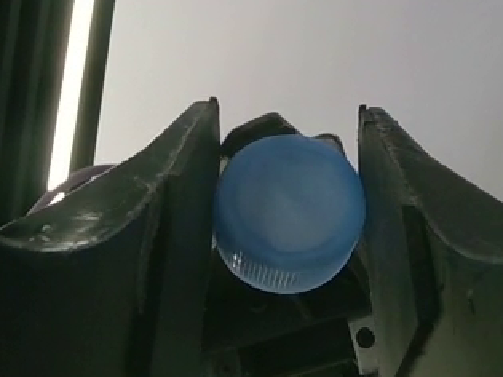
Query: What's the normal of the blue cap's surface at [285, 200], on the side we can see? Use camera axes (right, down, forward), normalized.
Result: (0.02, -0.37, -0.93)
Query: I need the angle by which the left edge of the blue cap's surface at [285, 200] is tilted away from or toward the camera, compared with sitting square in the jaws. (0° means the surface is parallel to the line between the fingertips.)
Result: toward the camera by 5 deg
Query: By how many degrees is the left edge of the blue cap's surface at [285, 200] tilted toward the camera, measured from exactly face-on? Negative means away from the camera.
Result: 4
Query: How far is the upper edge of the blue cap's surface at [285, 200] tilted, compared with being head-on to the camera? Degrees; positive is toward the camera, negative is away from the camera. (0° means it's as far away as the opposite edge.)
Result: -21
